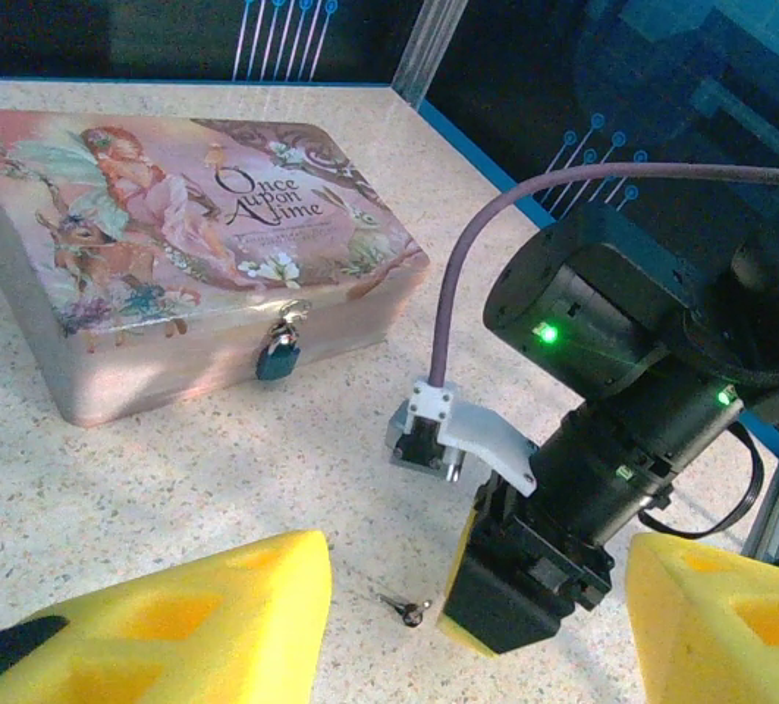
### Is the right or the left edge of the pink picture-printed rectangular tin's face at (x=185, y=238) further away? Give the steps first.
Normal (right, down, forward): [0.36, -0.62, -0.70]
Result: right

